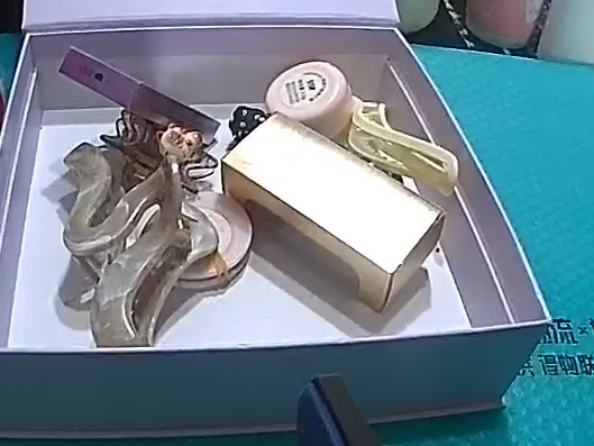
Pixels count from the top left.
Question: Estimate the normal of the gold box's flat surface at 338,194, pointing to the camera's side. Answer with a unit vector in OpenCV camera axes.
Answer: [-0.05, -0.53, -0.84]

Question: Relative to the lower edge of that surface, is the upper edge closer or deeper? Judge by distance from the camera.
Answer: Deeper.

